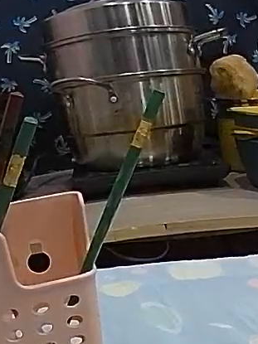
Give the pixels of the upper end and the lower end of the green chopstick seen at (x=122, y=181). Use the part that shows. (x=160, y=90) and (x=84, y=274)
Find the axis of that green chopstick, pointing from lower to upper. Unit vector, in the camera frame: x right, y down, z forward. (0.37, -0.93, -0.01)
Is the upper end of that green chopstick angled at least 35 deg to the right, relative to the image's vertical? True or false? False.
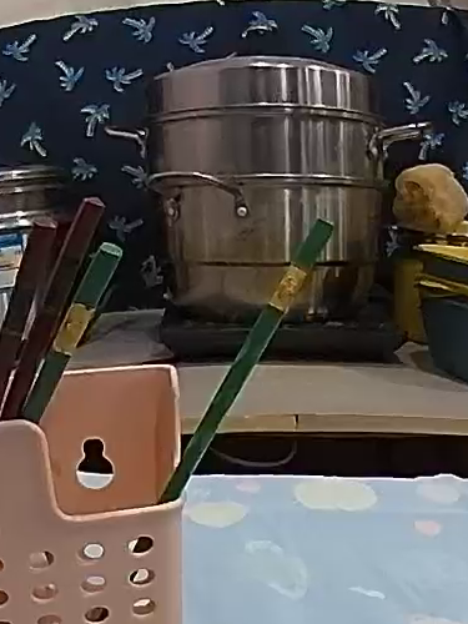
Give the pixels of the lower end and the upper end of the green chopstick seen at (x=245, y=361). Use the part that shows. (x=165, y=505) and (x=328, y=221)
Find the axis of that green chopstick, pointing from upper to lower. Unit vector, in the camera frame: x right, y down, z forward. (-0.48, 0.88, 0.03)
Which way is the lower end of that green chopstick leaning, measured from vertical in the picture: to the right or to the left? Left.
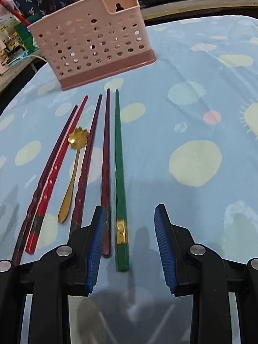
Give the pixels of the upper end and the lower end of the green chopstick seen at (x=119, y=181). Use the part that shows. (x=117, y=89) and (x=123, y=272)
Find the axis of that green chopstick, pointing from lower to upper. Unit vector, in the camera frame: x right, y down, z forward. (-0.06, -0.77, 0.63)
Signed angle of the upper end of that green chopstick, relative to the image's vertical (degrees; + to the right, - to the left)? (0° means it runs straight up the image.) -2
